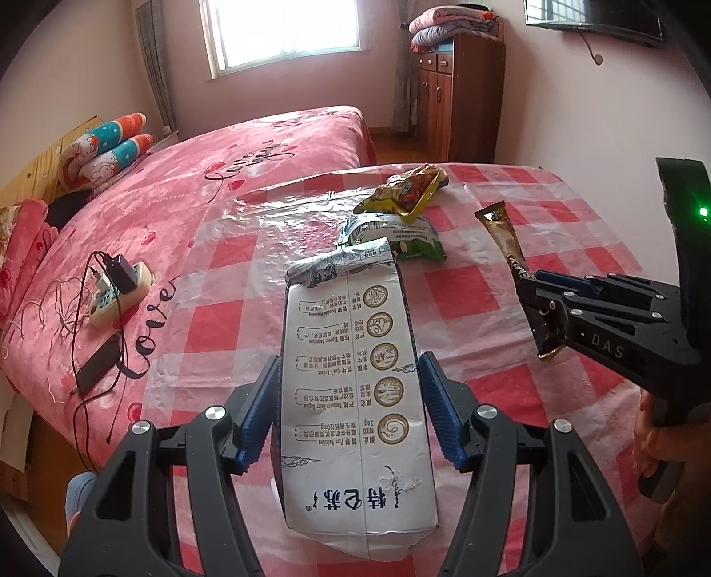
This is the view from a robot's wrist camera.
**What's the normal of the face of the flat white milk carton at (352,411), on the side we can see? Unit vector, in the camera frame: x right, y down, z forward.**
x=-0.18, y=-0.57, z=-0.80

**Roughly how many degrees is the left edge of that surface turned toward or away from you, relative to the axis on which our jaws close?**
12° away

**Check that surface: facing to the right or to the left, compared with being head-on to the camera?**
left

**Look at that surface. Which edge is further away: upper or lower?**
upper

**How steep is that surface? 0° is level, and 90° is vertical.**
8°

